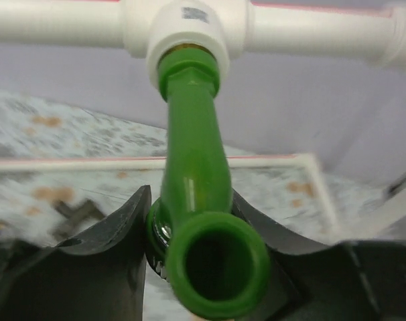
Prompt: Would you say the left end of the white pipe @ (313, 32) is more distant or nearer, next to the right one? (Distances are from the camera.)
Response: nearer

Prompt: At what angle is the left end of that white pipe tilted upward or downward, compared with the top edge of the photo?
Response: up by 4°

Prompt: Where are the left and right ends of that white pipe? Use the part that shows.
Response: (247, 27) and (392, 37)

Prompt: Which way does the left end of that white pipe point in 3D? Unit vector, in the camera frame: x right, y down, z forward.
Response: (-0.99, 0.00, -0.17)

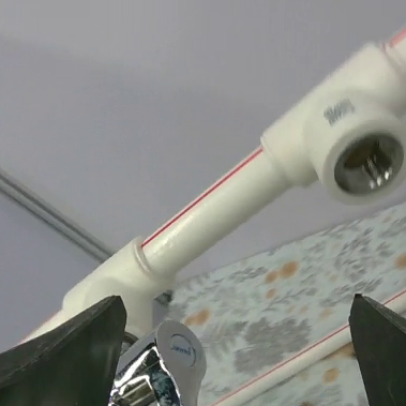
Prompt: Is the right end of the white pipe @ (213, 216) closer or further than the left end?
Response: closer

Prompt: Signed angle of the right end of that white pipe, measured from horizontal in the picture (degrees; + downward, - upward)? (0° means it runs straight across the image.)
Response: -39

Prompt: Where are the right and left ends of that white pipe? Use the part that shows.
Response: (276, 165) and (149, 268)

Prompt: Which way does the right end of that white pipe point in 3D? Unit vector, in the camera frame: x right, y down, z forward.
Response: (0.72, -0.60, -0.33)

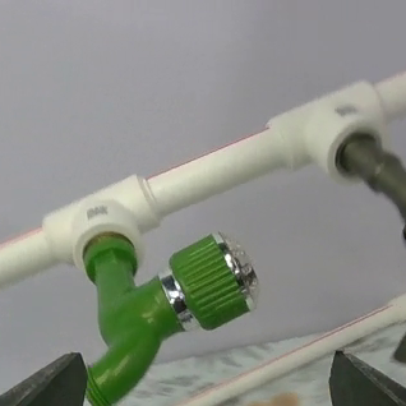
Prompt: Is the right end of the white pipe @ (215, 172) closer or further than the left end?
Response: further

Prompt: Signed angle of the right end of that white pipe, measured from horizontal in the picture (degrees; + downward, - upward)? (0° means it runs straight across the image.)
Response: -24

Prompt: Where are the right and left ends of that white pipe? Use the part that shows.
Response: (281, 144) and (151, 200)

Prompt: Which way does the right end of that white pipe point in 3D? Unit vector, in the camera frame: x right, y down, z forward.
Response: (0.91, -0.40, 0.12)

